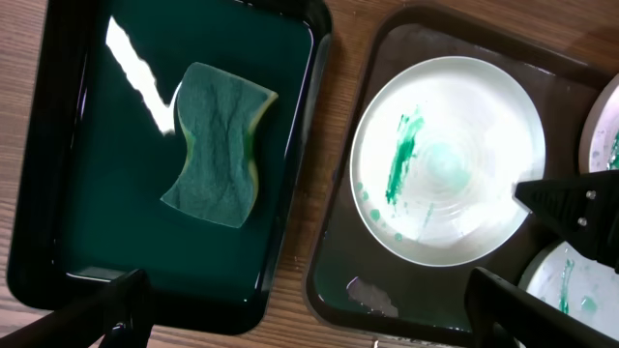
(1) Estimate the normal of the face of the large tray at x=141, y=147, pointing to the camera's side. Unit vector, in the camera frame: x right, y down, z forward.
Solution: (0.13, 0.12, -0.98)
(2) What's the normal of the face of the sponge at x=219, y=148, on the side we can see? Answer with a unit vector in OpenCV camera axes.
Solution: (0.11, 0.13, -0.99)
